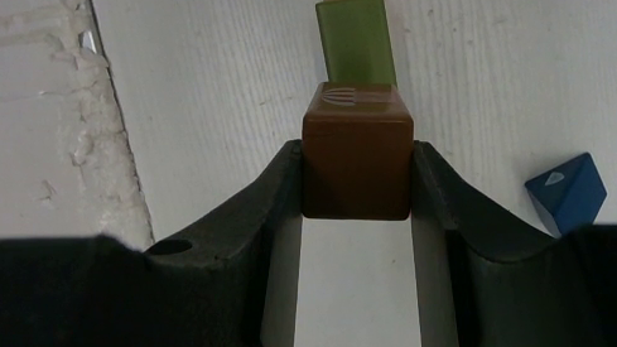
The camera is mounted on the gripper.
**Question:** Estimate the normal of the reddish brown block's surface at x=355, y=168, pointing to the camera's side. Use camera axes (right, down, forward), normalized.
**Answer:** x=-0.09, y=0.27, z=-0.96

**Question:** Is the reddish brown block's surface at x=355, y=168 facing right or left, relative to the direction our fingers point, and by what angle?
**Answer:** 2 degrees right

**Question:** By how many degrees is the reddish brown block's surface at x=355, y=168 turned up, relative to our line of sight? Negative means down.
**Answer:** -15

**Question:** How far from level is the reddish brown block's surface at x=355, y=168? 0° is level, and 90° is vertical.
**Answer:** 5 degrees

